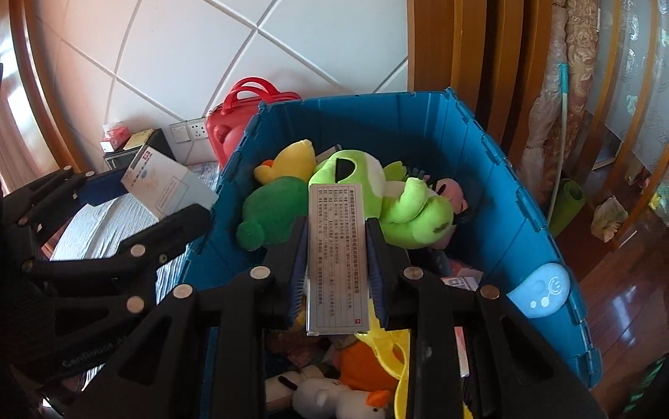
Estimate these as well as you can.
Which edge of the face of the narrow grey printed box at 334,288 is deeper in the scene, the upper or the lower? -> Upper
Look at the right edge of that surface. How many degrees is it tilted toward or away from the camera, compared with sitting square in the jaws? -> Toward by 4°
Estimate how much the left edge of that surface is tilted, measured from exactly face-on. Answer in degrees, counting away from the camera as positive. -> 4
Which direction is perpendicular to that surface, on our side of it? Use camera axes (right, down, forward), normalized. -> x=-0.06, y=-0.45, z=-0.89
